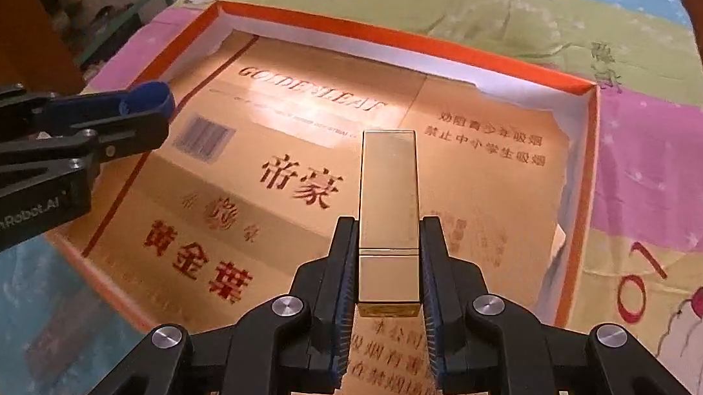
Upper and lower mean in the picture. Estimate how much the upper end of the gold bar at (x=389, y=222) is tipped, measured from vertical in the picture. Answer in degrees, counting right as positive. 0
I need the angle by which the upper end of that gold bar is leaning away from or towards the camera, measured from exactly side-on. 23 deg away from the camera
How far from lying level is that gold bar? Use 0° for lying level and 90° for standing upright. 4 deg
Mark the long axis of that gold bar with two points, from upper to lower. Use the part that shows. (x=389, y=129) and (x=390, y=315)
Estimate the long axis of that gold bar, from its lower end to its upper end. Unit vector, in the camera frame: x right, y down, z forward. [0.05, -0.90, 0.43]
